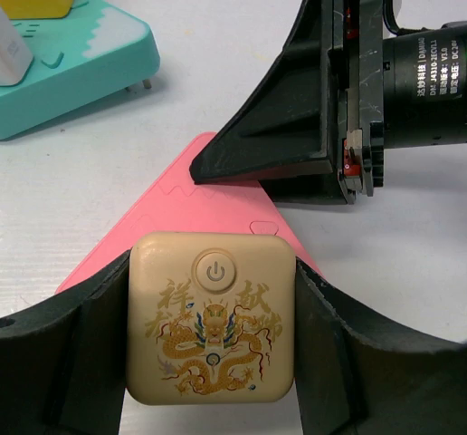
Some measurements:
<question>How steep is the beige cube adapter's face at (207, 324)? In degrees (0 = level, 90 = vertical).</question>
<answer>19 deg.</answer>
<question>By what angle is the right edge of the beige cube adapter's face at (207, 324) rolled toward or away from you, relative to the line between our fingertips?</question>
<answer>3 deg away from me.</answer>
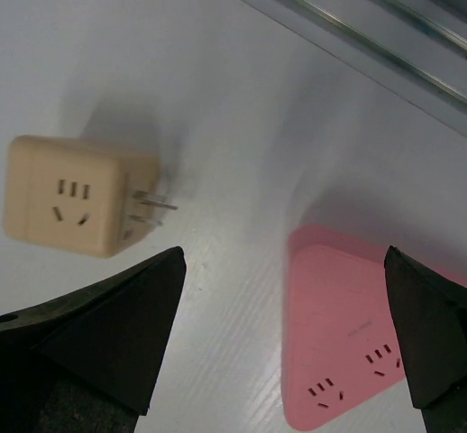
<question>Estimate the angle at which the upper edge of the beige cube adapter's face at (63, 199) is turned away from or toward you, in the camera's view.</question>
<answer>13 deg toward me.</answer>
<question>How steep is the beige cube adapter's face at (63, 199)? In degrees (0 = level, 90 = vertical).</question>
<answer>4 deg.</answer>
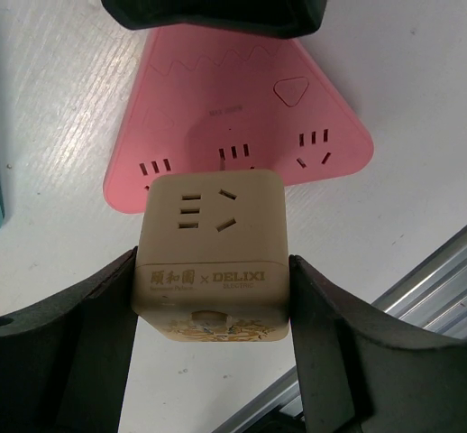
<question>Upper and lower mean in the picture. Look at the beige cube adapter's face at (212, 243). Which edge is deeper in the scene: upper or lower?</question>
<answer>The upper edge.</answer>
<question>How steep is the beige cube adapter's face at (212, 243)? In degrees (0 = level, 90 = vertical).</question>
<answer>64 deg.</answer>
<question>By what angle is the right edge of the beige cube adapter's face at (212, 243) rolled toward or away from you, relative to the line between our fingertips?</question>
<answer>6 deg toward me.</answer>
